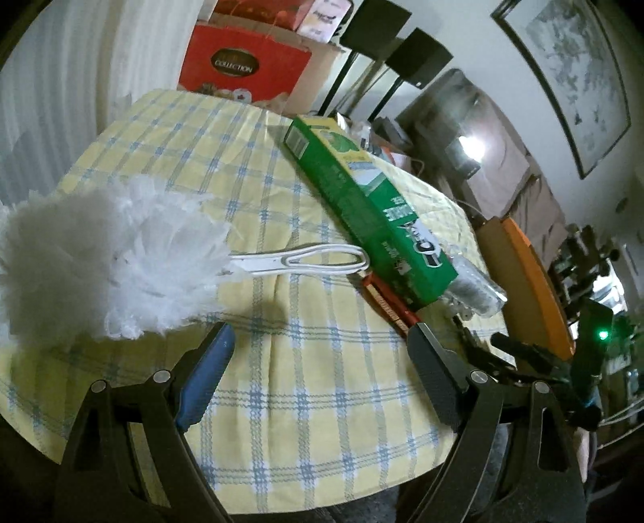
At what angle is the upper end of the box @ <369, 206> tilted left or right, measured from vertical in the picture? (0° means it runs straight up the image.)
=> 36 degrees left.
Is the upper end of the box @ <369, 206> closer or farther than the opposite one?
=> Farther.
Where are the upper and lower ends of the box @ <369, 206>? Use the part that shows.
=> <297, 117> and <432, 302>
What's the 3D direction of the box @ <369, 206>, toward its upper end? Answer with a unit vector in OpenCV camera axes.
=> [-0.51, -0.83, 0.20]
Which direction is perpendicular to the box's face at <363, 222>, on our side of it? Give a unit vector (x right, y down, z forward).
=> [-0.70, 0.30, -0.65]
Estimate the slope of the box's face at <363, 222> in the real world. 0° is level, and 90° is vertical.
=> 89 degrees.
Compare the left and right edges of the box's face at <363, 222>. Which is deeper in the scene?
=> Left.
